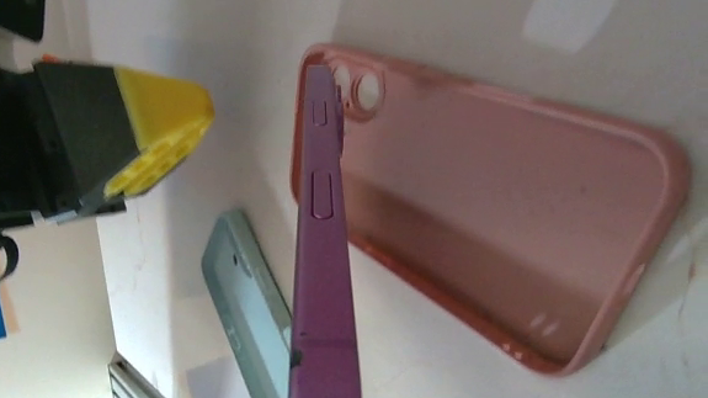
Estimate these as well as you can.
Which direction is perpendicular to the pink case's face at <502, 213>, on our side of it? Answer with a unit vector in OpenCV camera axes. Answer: [-0.76, 0.08, -0.65]
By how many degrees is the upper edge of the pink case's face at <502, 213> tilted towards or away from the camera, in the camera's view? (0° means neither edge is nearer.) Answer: 6 degrees towards the camera.
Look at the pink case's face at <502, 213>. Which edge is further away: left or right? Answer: The left edge.
